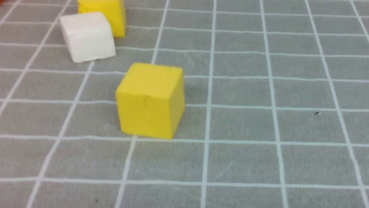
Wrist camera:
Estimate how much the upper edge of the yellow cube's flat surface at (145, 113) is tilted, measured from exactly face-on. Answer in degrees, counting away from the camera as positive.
-38

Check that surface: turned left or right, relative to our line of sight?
left

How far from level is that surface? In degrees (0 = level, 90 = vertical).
89 deg

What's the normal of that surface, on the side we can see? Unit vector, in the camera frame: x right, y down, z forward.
x=-0.23, y=0.57, z=-0.78

